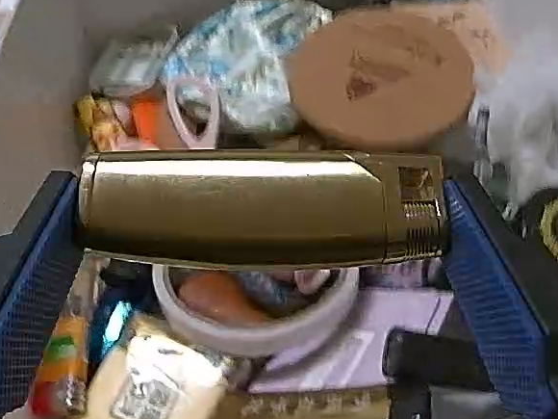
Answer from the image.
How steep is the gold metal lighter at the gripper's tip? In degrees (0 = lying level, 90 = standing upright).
9 degrees

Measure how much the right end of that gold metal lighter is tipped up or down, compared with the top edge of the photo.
down by 1 degree

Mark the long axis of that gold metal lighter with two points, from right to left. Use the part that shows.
448,210 and 76,201

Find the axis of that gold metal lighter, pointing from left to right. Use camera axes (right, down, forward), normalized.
x=1.00, y=0.02, z=0.02

